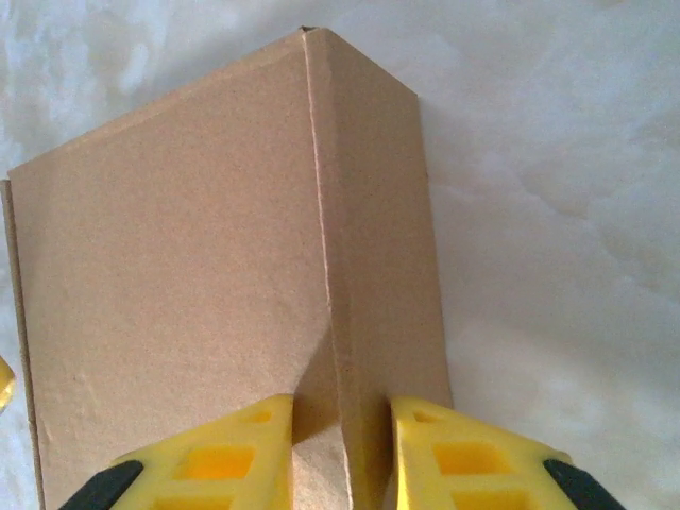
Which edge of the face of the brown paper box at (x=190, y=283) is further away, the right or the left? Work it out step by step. Normal (right, down, forward): [-0.53, 0.05, -0.85]
Result: left
